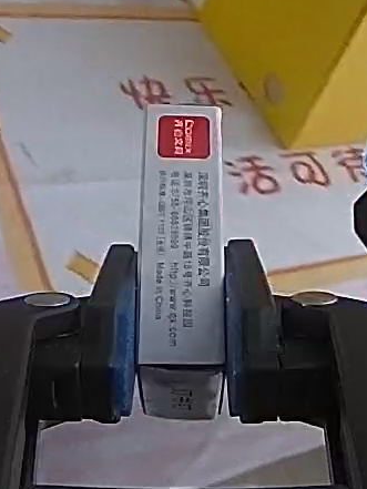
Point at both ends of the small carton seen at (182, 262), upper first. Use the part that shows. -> (190, 106) and (173, 418)
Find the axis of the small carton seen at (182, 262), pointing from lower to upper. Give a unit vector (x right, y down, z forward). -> (0.04, -0.78, 0.62)
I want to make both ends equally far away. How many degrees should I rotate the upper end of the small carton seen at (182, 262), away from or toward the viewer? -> turn it 39° toward the viewer
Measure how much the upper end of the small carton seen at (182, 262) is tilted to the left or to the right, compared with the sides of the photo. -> 3° right
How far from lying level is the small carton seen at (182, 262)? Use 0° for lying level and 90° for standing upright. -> 2°
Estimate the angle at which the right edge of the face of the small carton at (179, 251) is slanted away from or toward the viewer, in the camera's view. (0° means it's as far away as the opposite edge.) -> 2° toward
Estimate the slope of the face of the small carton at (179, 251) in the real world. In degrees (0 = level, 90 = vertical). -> 20°
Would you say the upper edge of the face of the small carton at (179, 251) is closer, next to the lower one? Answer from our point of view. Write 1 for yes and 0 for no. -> 0
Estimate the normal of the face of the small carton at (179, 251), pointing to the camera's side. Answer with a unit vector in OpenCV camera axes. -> (-0.02, -0.64, -0.77)
